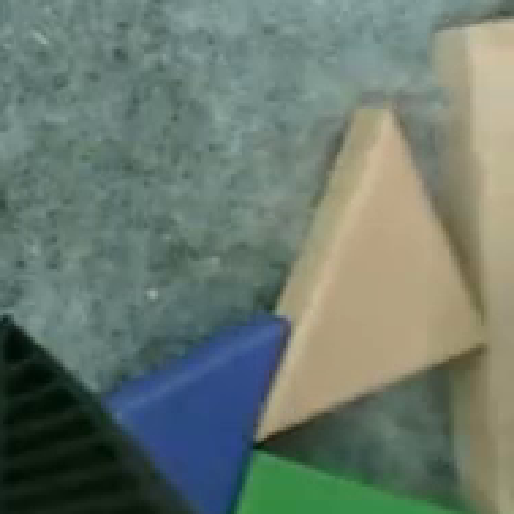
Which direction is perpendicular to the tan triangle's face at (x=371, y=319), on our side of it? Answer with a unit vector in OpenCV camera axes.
(0.42, 0.05, -0.91)
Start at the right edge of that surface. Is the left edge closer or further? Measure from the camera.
closer
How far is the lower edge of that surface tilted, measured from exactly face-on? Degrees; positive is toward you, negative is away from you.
-6
